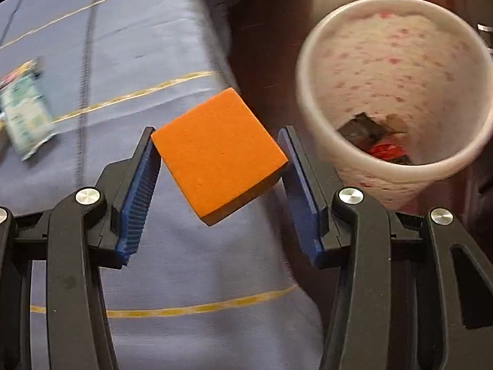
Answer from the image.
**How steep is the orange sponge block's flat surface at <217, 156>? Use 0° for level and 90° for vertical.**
9 degrees.

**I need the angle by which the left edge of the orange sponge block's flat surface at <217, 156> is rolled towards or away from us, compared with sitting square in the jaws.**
7 degrees away from us.

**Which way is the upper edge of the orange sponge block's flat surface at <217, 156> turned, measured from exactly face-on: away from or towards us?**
Away from us.

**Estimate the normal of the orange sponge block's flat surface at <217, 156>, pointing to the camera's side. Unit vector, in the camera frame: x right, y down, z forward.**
(-0.04, -0.27, -0.96)

